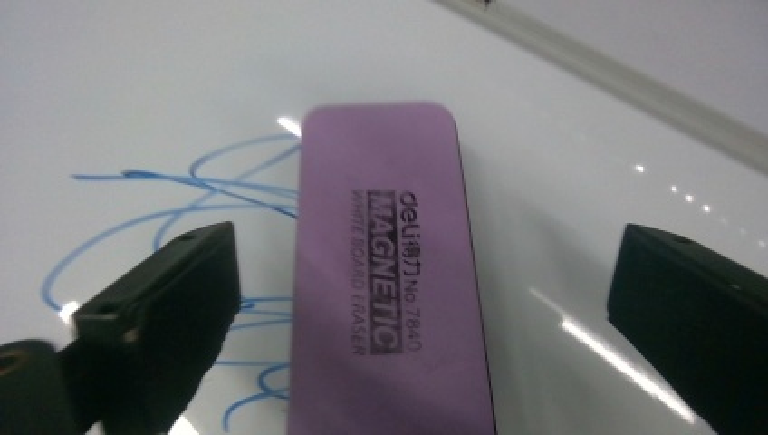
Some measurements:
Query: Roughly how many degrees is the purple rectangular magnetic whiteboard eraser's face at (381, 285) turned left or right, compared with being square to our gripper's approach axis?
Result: 2° left
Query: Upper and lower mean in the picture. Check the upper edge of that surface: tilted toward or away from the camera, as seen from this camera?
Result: away
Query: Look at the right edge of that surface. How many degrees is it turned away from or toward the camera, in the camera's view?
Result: 1° toward
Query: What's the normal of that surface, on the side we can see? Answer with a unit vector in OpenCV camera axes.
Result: x=-0.01, y=-0.38, z=-0.92
